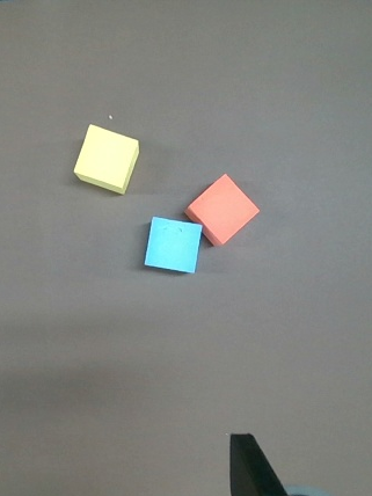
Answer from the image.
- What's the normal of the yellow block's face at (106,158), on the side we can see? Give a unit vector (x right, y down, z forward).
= (0.08, -0.02, -1.00)
